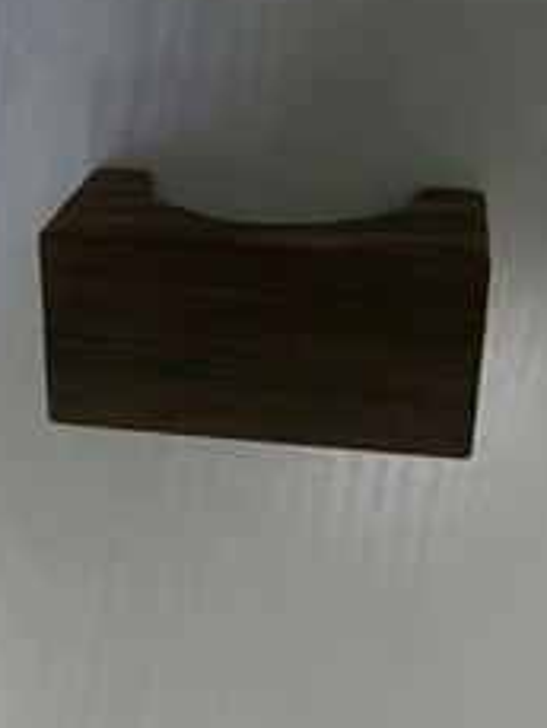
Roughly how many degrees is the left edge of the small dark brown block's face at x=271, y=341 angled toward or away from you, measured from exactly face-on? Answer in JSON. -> {"direction": "away", "degrees": 8}
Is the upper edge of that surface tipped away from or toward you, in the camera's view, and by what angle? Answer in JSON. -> {"direction": "toward", "degrees": 23}
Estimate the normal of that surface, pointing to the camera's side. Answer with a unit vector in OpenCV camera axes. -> (-0.12, 0.41, -0.91)
